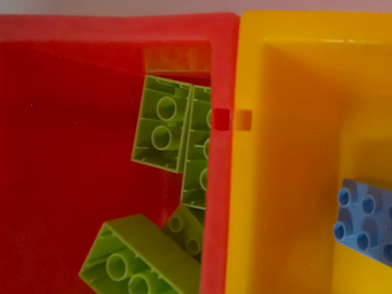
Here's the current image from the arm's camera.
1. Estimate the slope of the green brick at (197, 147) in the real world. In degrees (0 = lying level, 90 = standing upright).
0°.
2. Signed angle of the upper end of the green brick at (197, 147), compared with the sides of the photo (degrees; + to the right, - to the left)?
5
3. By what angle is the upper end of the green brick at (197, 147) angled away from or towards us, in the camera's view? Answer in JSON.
{"direction": "towards", "degrees": 4}
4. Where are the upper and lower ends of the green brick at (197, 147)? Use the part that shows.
(202, 86) and (192, 209)
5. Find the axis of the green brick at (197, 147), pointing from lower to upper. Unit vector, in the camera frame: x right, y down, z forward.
x=0.08, y=-1.00, z=-0.06
